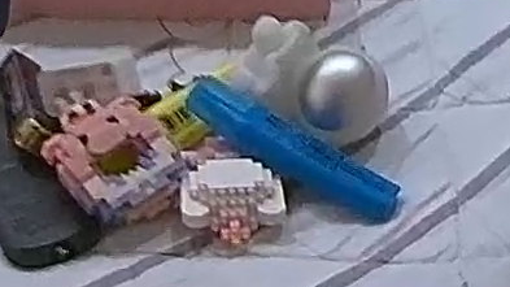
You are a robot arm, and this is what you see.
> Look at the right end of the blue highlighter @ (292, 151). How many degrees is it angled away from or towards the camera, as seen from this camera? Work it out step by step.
Ends: right (397, 214); left (191, 84)
Axis, left to right (right, down, forward): x=0.82, y=0.56, z=-0.07
Result: 1° towards the camera.
